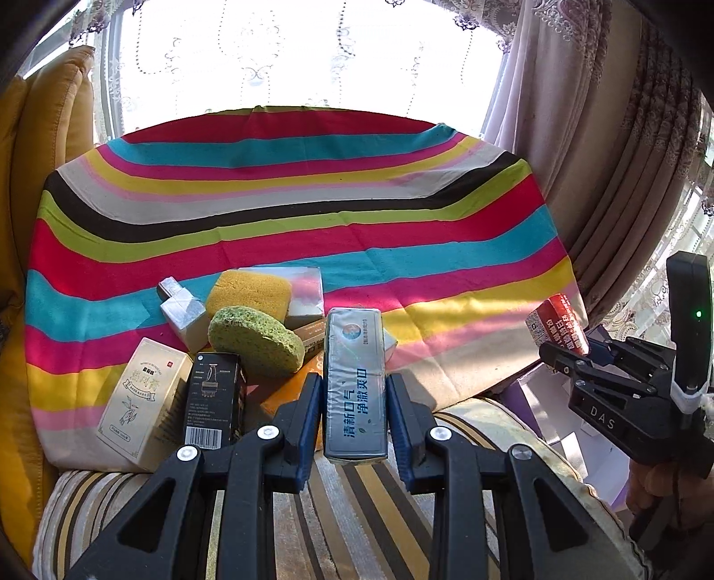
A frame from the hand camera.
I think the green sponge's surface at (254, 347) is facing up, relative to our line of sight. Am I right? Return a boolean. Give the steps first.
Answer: Normal (right, down, forward): (-0.14, 0.65, -0.74)
Result: false
